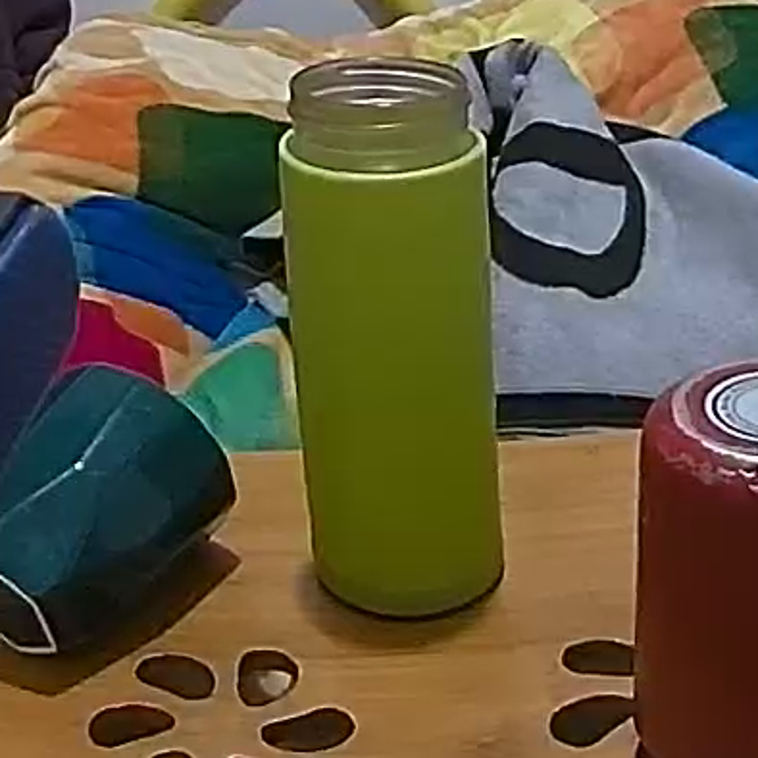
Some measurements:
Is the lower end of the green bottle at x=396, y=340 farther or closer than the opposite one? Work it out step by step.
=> Ends: lower x=413, y=617; upper x=386, y=60
Axis, upper to lower (right, down, forward): x=0.04, y=0.87, z=0.49
Result: Farther
